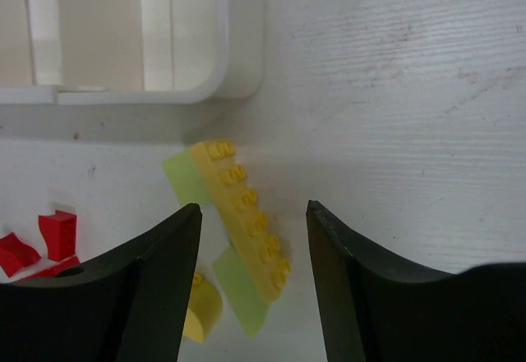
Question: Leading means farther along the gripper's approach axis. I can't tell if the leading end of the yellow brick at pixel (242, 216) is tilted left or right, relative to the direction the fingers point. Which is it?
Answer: Left.

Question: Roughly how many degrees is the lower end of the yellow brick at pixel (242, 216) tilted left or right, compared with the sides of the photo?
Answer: 26 deg right.

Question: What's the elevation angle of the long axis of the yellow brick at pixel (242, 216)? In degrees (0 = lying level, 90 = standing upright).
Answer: 0 deg.

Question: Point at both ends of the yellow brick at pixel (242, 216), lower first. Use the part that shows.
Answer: (281, 296) and (206, 140)

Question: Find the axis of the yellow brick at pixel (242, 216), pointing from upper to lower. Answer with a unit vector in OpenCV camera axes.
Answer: (0.43, 0.90, 0.05)

